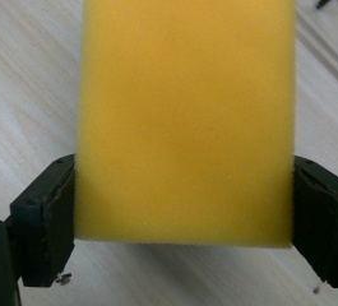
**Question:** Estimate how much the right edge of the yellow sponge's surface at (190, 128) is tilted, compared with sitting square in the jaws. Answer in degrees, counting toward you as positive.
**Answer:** 1

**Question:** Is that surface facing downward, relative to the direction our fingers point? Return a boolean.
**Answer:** false

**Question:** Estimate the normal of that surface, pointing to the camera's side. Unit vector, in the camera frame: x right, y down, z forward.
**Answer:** x=0.03, y=-0.01, z=-1.00

